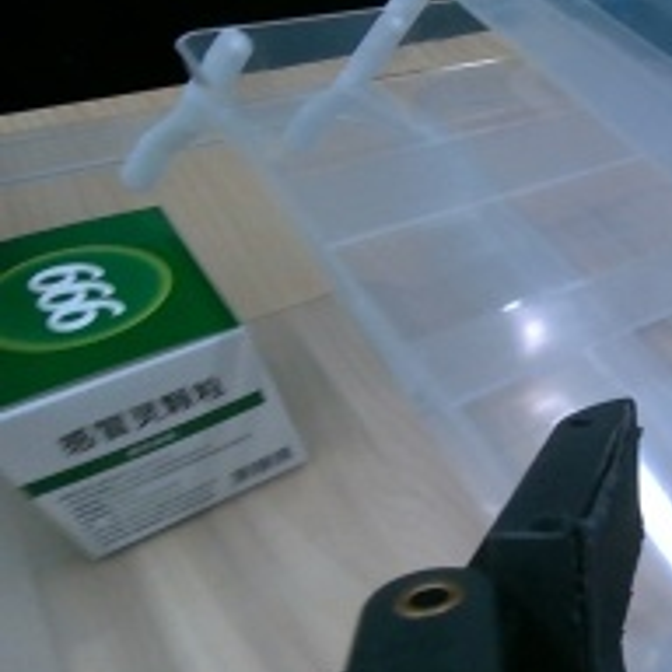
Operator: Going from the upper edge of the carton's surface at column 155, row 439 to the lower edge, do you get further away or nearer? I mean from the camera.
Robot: further away
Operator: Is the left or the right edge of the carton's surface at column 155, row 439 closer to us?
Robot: left
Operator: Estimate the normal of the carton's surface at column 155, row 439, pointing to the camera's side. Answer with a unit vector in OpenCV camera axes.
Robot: x=0.33, y=0.57, z=-0.75
